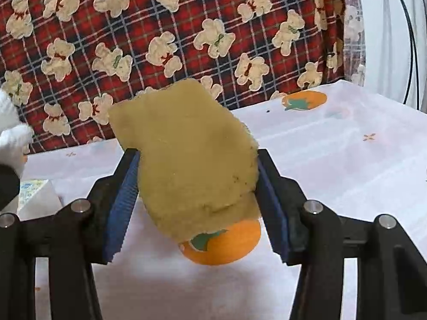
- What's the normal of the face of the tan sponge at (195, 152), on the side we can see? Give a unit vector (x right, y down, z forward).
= (-0.05, -0.60, -0.80)
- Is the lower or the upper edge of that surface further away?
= The upper edge.
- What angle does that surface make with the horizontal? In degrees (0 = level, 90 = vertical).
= 22°.
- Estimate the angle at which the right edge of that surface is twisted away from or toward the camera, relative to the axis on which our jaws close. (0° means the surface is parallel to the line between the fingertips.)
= 6° toward the camera.
